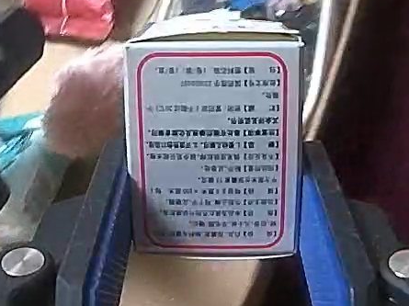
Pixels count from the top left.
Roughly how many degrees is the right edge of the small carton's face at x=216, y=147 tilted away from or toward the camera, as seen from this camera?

2° toward

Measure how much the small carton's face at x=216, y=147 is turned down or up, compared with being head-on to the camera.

15° down

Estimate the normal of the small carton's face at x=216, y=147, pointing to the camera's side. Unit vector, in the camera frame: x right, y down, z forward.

(-0.05, 0.27, -0.96)

